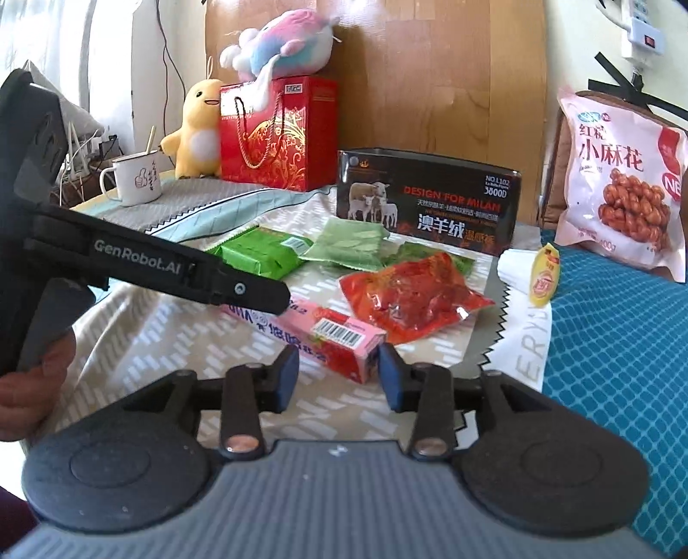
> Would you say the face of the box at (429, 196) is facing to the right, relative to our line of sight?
Nope
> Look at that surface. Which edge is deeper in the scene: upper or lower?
Lower
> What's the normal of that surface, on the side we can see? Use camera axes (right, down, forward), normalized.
x=-0.47, y=0.37, z=-0.80
